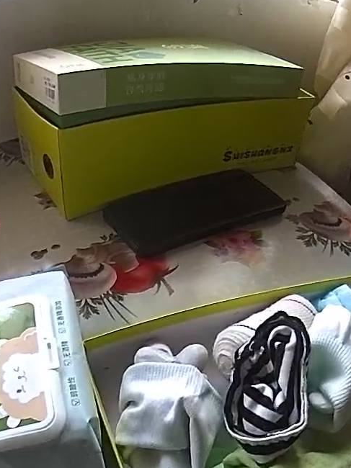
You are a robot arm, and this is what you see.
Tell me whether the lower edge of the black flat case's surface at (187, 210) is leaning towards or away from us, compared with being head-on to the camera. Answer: towards us
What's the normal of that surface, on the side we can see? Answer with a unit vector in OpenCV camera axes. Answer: [0.07, -0.76, -0.65]
